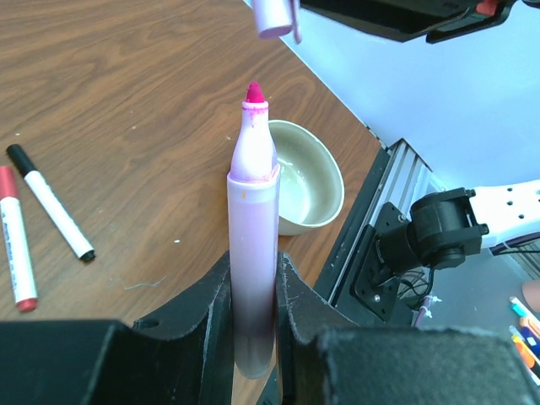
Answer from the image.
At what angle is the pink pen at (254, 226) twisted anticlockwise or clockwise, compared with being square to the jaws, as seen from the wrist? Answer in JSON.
{"direction": "clockwise", "degrees": 1}
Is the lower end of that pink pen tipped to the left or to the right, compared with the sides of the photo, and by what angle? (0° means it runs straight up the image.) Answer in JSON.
{"direction": "left", "degrees": 1}
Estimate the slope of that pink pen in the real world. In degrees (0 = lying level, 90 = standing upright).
45 degrees
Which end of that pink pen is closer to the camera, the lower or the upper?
The upper end
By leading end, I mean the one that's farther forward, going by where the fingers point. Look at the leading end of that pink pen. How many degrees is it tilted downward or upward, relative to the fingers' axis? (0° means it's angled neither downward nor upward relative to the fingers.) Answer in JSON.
{"direction": "up", "degrees": 67}
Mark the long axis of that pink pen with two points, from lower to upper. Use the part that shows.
(253, 378) and (255, 82)
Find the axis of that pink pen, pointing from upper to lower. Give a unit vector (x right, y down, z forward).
x=-0.03, y=0.91, z=0.41
